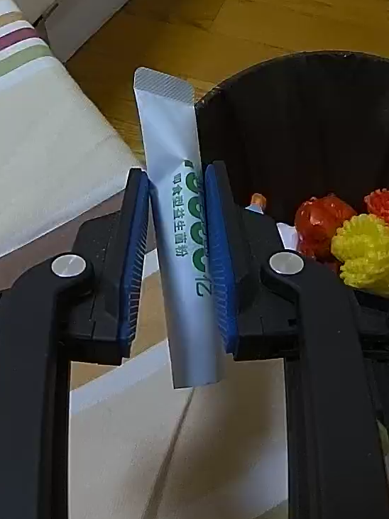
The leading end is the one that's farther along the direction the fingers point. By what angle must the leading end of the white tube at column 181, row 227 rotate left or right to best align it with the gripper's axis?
Turn it right by 6 deg

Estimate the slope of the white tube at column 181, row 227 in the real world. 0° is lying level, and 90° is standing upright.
4 deg

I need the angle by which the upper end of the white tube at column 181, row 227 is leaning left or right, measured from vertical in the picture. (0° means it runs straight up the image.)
Left by 6 deg

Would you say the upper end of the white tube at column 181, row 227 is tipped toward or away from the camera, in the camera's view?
Away

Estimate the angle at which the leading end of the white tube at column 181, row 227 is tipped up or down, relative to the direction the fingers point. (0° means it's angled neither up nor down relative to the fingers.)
Up by 35 deg

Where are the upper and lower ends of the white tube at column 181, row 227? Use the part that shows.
column 164, row 65 and column 199, row 385

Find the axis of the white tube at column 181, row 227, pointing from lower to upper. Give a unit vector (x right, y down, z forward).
x=-0.11, y=-0.96, z=0.25

